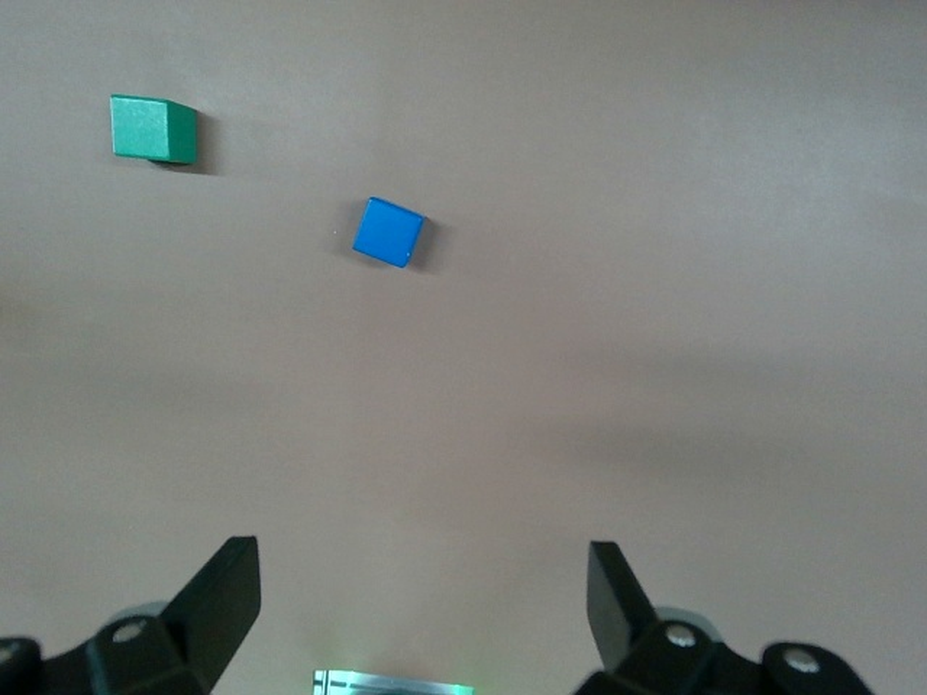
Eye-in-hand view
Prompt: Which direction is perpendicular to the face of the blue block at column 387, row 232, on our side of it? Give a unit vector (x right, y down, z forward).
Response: [0.03, 0.21, -0.98]

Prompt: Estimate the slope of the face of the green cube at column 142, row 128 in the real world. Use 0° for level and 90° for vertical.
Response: 1 degree

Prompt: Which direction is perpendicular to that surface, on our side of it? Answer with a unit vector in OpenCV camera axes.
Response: [-0.01, 0.22, -0.98]

